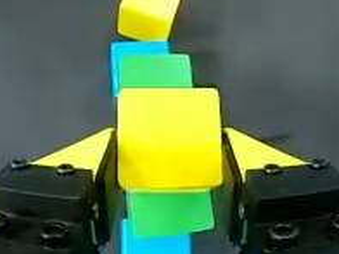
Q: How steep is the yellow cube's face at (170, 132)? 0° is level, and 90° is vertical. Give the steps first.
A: Normal (right, down, forward): x=-0.01, y=-0.32, z=-0.95
Up: x=0.15, y=-0.26, z=-0.96
Result: 10 degrees
